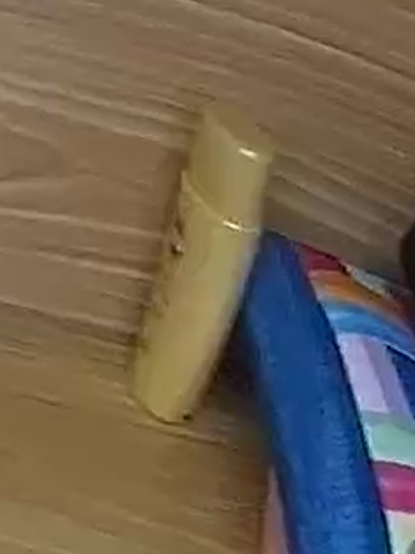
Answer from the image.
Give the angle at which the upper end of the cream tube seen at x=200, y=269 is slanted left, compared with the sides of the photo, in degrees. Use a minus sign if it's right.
-16
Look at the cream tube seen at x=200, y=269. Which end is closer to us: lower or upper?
The upper end.
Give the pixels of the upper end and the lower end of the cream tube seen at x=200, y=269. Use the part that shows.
x=239, y=118 and x=152, y=418
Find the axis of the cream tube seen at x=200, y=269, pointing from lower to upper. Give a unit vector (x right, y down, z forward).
x=0.32, y=-0.85, z=-0.41
